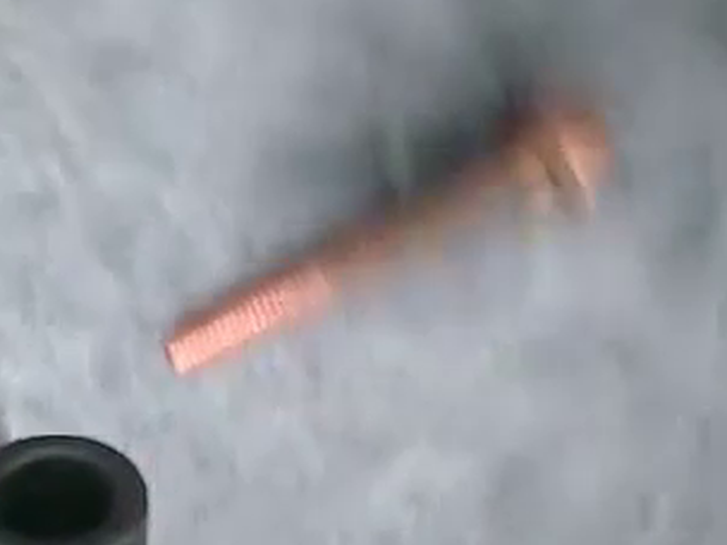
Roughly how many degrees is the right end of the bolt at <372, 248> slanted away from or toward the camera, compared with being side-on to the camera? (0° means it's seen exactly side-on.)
5 degrees toward the camera.
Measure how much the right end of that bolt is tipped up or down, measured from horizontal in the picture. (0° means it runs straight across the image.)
28 degrees up.
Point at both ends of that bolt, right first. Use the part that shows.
<603, 124> and <168, 358>
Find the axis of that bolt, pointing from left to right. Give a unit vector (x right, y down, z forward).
x=0.88, y=-0.46, z=-0.11
